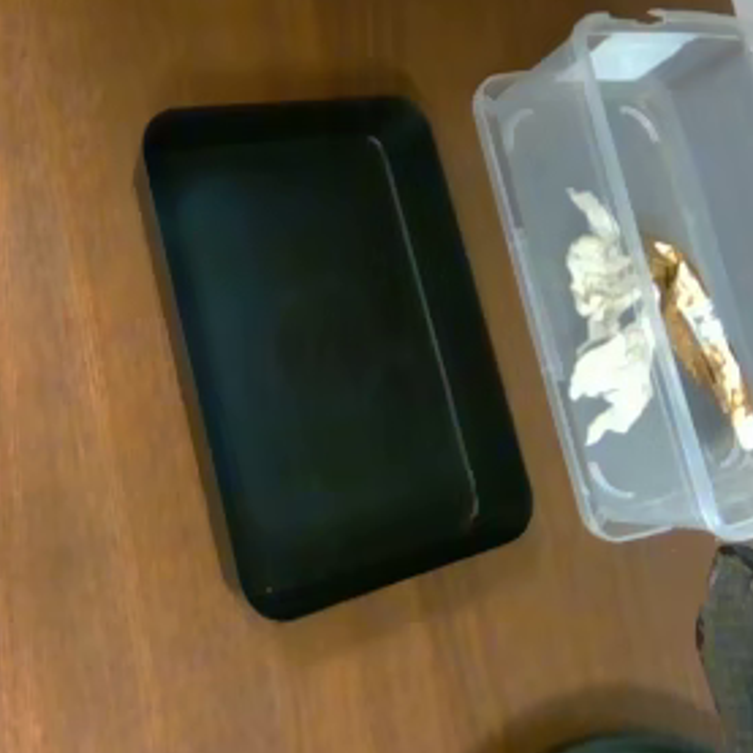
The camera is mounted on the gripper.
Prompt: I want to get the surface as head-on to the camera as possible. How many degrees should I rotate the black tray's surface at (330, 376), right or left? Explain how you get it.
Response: Normal (right, down, forward): [0.50, -0.14, -0.86]
Result: turn it 27 deg left

